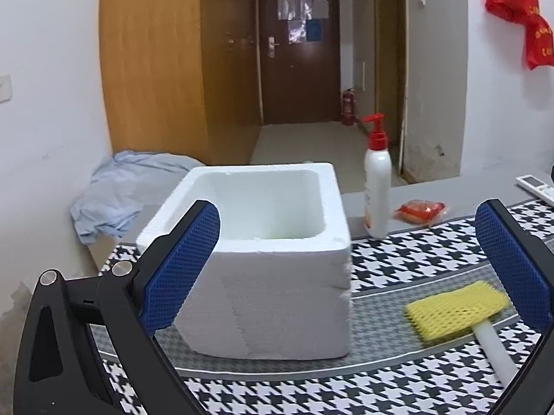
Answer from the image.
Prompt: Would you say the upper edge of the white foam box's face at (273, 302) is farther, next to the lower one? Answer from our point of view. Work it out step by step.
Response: Normal (right, down, forward): (-0.05, 0.51, -0.86)
Result: No

